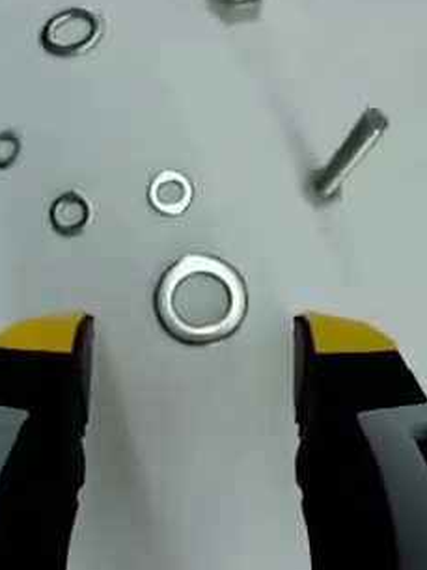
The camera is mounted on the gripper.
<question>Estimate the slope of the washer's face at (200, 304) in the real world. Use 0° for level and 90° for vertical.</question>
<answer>0 deg</answer>
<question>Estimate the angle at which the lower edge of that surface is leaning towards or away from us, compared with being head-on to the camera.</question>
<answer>towards by 4 deg</answer>
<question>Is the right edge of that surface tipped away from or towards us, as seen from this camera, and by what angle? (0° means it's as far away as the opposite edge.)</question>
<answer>away by 2 deg</answer>
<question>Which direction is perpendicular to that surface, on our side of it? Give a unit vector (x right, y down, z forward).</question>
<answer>(0.07, -0.11, -0.99)</answer>
